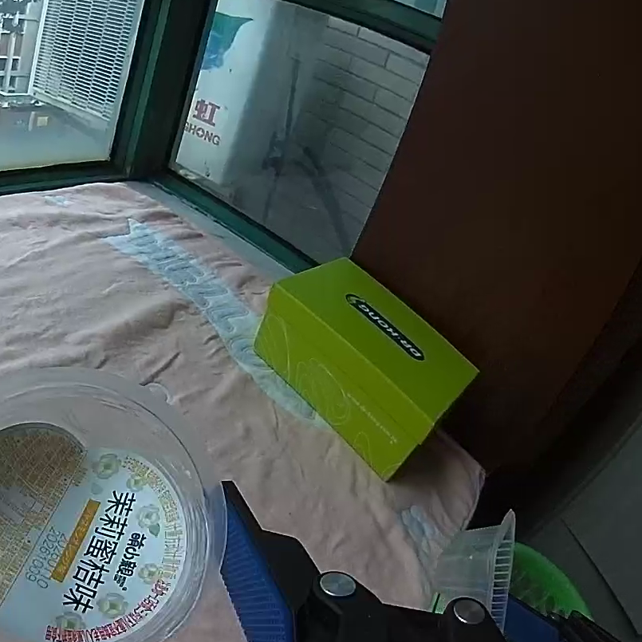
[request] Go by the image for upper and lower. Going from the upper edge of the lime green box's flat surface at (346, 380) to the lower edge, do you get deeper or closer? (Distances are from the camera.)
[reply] Deeper.
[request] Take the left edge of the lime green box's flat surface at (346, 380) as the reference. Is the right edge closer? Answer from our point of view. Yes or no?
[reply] Yes.
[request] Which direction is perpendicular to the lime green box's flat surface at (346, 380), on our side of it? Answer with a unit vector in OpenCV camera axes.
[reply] x=-0.56, y=0.25, z=-0.79
